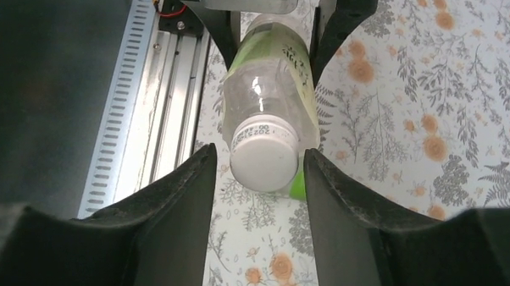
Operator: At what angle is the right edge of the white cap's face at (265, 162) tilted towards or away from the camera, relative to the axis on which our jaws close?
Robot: 0 deg
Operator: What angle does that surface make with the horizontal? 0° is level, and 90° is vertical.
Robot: 47 deg
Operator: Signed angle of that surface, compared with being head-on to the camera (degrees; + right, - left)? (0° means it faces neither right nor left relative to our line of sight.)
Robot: 0
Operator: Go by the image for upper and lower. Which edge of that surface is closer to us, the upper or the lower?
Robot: upper
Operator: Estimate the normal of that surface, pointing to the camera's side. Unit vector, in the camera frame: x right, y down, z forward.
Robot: x=-0.02, y=0.52, z=-0.85
